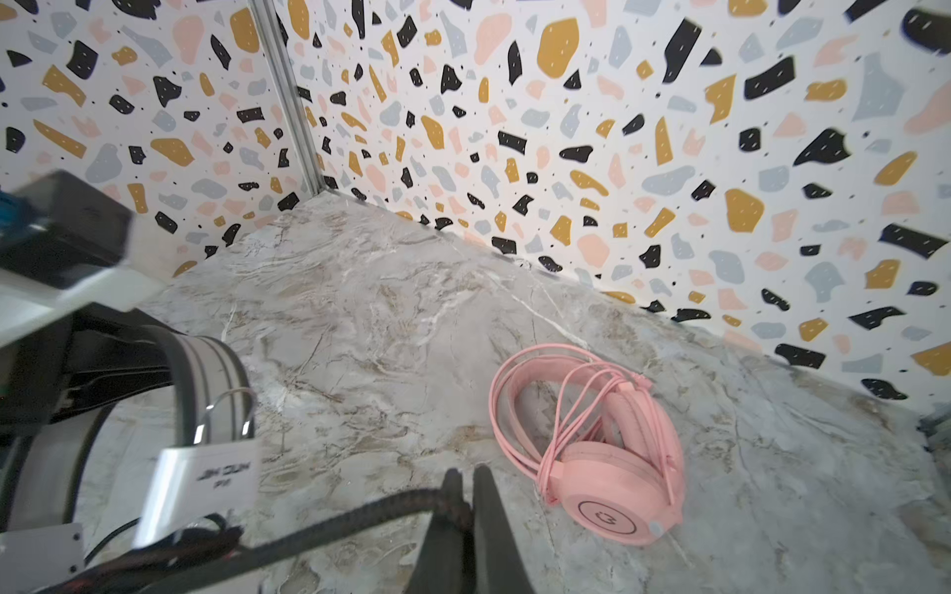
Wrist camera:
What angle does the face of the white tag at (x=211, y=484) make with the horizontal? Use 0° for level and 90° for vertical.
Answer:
72°.
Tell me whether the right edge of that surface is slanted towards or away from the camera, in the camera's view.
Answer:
Away.
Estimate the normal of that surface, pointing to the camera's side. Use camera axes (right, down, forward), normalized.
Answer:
[0.91, 0.02, -0.42]
